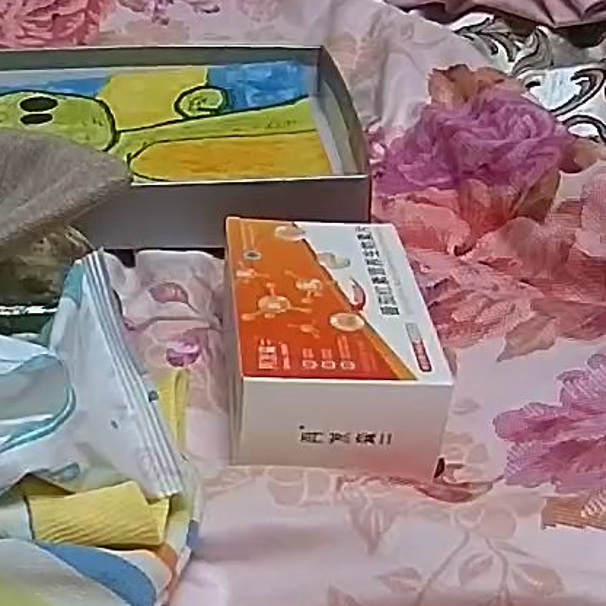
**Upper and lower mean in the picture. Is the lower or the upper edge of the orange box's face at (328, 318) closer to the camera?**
Lower

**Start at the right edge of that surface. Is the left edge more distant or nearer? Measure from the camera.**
Nearer

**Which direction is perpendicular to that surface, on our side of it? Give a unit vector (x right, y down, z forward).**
x=0.10, y=-0.86, z=-0.50

